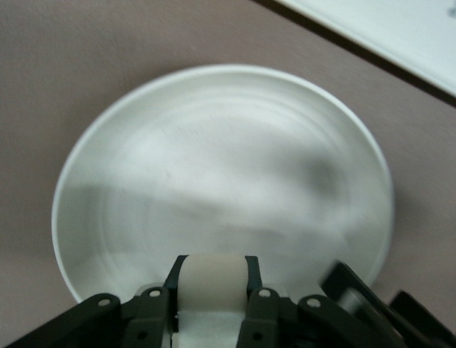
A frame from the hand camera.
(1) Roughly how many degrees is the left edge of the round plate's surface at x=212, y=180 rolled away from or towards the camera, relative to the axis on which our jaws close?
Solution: 7 deg towards the camera
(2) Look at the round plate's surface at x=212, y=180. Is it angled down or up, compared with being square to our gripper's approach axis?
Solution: Down
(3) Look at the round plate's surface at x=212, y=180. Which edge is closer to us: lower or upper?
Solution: The upper edge
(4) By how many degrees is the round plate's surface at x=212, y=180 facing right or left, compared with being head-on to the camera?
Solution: 3 deg right
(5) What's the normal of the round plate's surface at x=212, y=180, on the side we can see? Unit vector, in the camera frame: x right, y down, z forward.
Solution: x=0.11, y=0.32, z=-0.94
